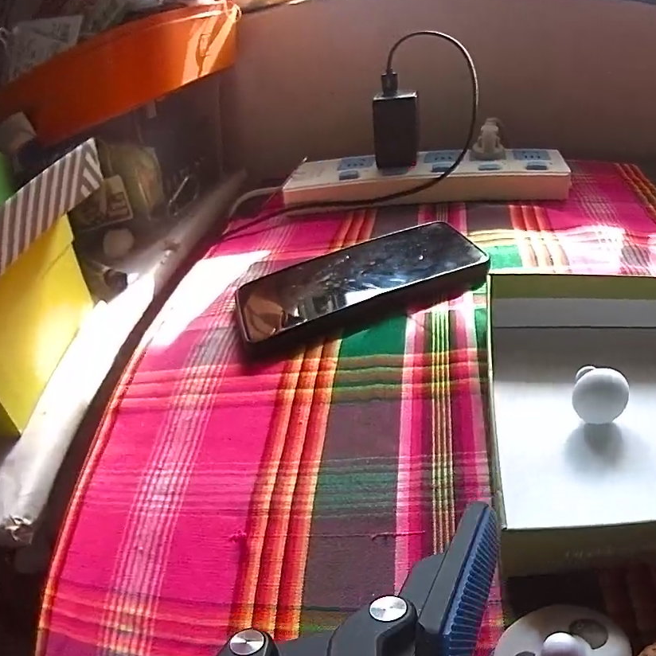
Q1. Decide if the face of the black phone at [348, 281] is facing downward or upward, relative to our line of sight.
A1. Up.

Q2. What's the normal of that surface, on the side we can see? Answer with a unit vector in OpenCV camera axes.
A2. (-0.21, -0.79, -0.58)

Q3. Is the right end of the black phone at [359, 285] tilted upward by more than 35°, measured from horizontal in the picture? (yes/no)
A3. No.

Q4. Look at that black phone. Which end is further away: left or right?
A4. Right.

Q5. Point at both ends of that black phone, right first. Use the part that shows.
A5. [485, 250] and [236, 329]

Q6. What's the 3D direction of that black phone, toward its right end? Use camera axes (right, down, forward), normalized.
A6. (0.95, -0.31, 0.08)

